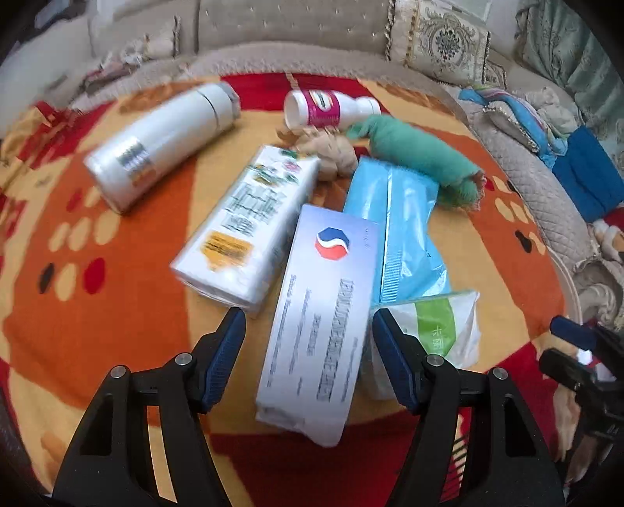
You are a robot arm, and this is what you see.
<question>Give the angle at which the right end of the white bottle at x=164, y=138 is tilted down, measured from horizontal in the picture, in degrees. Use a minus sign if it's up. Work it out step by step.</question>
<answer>Ends: right x=235, y=91; left x=102, y=197
Result: -38</answer>
